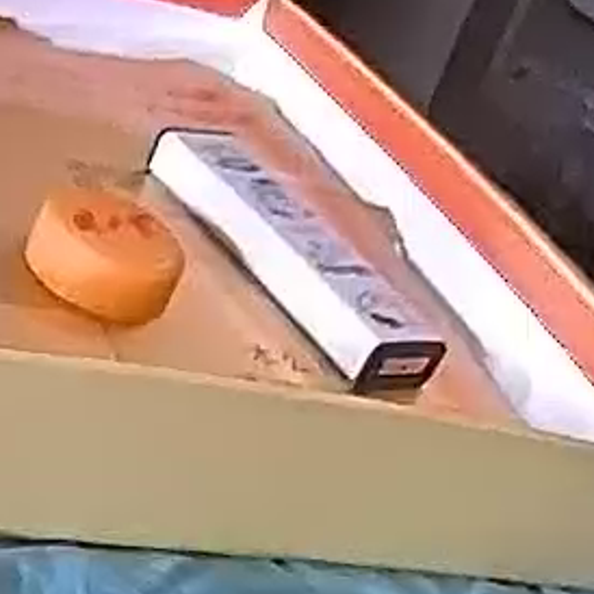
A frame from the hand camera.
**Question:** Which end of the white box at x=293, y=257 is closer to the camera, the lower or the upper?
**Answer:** Lower.

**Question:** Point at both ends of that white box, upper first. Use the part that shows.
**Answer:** x=164, y=129 and x=416, y=391

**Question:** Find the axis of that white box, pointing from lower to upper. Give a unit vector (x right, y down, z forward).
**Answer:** x=-0.58, y=-0.62, z=0.52

